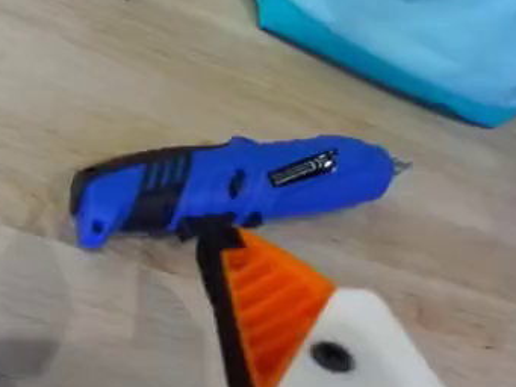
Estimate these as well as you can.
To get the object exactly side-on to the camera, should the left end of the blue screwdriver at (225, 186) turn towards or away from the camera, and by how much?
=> Turn it 33 degrees away from the camera
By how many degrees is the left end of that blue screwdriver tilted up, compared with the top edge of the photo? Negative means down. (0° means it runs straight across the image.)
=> -6
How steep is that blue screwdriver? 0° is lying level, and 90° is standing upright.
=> 3 degrees
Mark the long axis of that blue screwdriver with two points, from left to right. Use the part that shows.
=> (70, 202) and (408, 167)
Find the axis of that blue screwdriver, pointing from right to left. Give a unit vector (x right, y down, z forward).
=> (-0.83, 0.09, -0.55)
